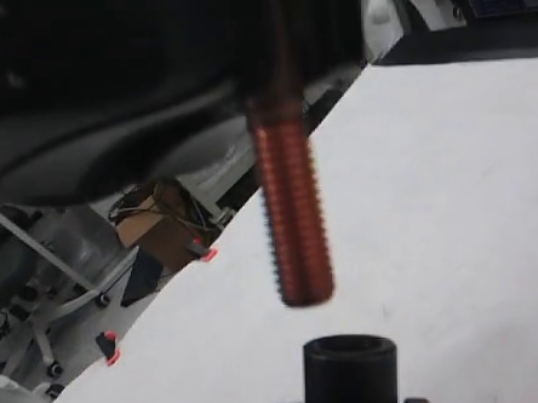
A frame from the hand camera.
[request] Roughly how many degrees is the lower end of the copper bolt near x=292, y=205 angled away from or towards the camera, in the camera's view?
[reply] away from the camera by 4°
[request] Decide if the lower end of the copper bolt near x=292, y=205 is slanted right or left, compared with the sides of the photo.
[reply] right
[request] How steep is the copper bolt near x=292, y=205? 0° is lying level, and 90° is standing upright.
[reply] 54°
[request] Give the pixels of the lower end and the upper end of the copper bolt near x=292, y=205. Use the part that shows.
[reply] x=313, y=305 and x=270, y=100
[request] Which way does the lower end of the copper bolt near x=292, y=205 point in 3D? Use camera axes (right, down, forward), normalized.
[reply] (0.20, 0.98, 0.06)
